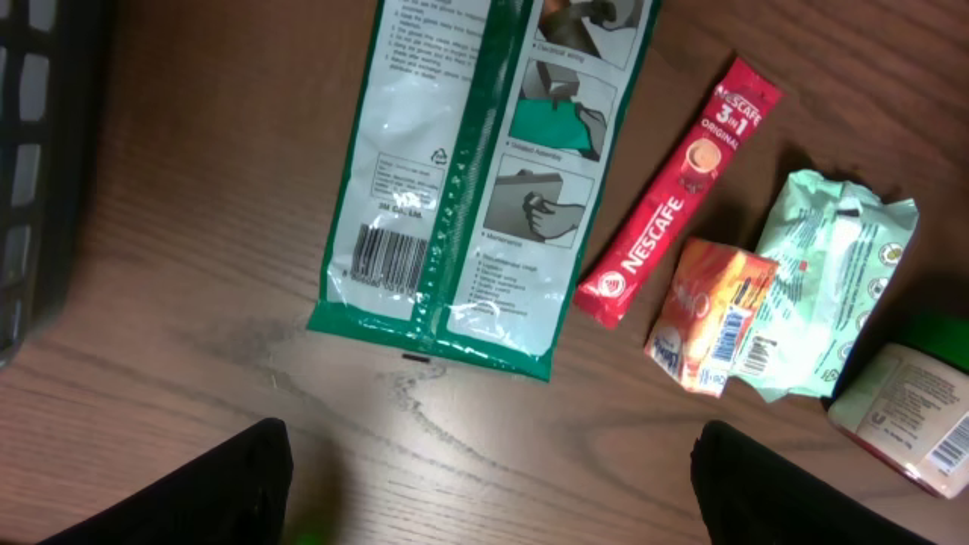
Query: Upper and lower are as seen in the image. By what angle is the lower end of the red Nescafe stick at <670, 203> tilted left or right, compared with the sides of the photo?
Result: Left by 34°.
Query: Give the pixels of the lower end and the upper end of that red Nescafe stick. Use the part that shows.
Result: <592, 317> and <760, 70>
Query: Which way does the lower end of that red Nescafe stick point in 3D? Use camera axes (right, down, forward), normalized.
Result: (-0.53, 0.83, 0.16)
